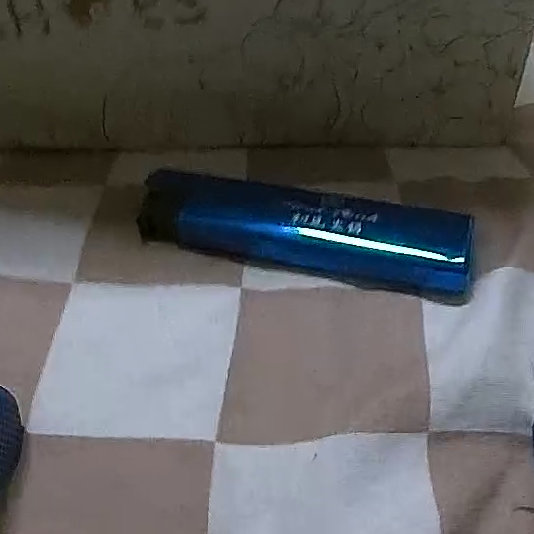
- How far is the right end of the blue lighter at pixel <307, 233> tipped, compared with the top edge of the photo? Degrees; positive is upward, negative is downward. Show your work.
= Ends: right <474, 261>; left <140, 203>
Result: -10
